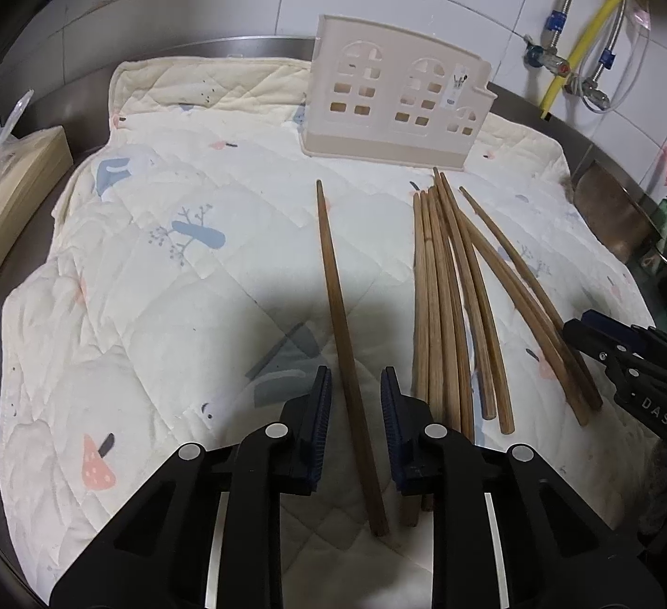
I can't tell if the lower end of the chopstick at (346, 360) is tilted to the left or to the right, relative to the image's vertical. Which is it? right
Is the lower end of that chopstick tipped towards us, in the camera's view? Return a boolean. true
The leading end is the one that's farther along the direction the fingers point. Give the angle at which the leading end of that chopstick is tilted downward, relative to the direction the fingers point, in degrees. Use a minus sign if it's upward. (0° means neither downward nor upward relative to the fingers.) -40
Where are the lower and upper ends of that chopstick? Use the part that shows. (380, 536) and (317, 180)
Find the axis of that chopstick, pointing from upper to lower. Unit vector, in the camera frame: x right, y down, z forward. (0.13, 0.82, -0.56)
